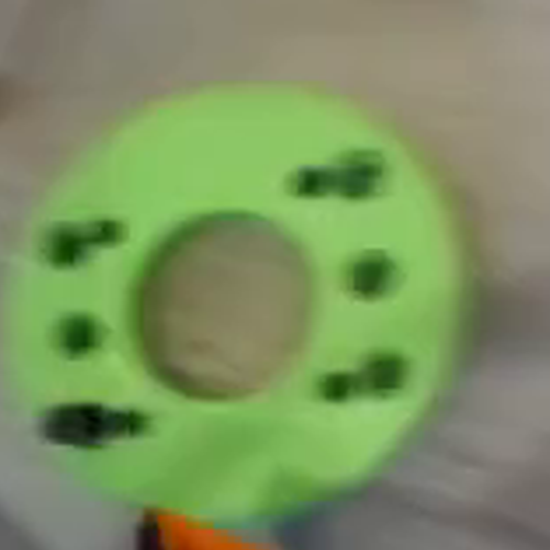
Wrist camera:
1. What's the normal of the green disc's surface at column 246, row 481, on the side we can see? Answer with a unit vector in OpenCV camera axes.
[-0.14, -0.07, -0.99]
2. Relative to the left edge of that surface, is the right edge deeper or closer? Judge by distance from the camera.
Closer
